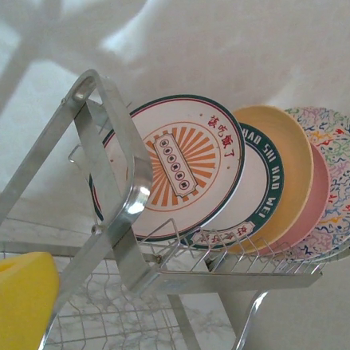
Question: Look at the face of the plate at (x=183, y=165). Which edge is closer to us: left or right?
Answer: Right

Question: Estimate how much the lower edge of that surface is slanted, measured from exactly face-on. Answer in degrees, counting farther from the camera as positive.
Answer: -30

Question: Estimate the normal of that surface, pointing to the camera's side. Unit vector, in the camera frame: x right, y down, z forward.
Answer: (-0.37, -0.44, -0.82)

